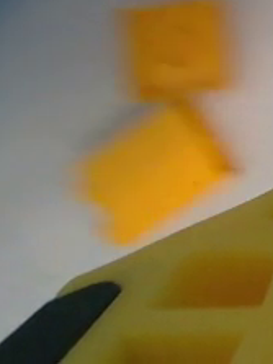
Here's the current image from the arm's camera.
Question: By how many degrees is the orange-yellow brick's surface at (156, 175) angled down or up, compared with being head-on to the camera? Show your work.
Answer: Normal (right, down, forward): [-0.40, 0.18, -0.90]
Result: 11° down

